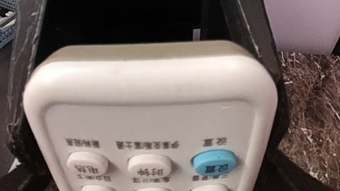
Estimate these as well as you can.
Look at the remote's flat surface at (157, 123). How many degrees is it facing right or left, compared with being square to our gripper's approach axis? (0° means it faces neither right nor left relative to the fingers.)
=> Right by 1 degree
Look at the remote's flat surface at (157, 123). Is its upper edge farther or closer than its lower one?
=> Closer
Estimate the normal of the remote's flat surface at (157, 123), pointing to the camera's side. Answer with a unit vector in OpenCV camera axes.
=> x=0.07, y=0.58, z=-0.81
